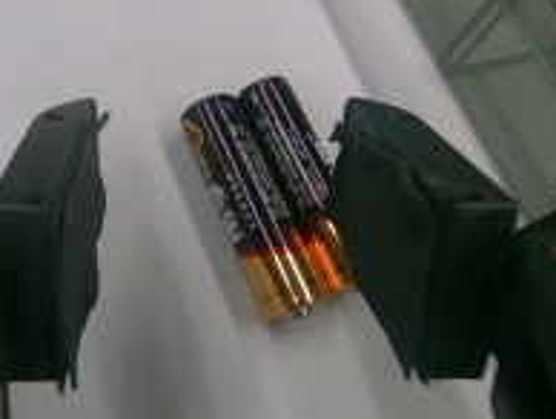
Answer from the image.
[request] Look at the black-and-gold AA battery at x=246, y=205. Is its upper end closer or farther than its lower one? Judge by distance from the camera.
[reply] farther
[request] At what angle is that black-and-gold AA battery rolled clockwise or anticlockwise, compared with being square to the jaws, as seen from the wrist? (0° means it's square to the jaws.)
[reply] 26 degrees anticlockwise
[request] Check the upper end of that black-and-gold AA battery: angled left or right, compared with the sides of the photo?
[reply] left
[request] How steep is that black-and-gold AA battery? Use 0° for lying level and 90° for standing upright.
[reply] 0 degrees
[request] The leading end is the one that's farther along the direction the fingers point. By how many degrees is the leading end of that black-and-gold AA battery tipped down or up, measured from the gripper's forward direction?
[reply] 45 degrees up
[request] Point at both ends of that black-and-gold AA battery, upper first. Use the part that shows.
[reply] x=202, y=99 and x=293, y=318
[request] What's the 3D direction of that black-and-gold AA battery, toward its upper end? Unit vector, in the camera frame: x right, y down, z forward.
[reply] x=-0.38, y=-0.89, z=0.23
